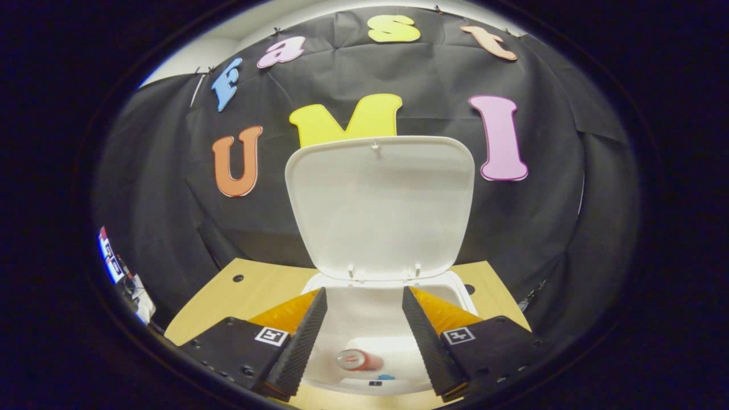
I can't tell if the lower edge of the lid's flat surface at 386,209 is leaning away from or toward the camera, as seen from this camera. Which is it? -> away
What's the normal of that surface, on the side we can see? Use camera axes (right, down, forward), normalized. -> [-0.08, 0.39, -0.92]
